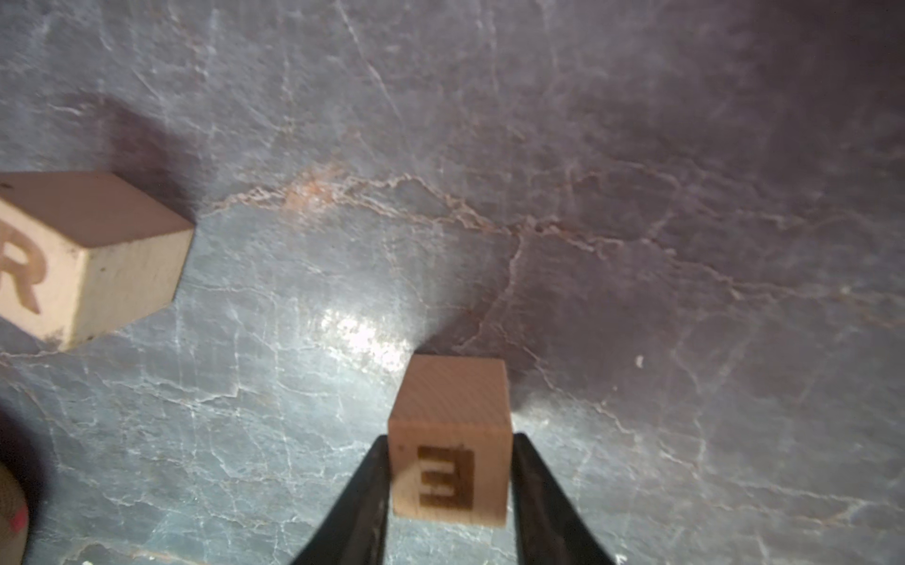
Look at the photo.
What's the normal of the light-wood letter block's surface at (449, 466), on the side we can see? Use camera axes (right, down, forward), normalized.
x=-0.06, y=0.27, z=-0.96
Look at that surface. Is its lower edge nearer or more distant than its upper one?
more distant
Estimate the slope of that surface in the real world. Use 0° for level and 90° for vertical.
3°
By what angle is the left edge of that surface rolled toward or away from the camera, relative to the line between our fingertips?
4° away
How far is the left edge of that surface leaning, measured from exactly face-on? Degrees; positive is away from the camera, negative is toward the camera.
6
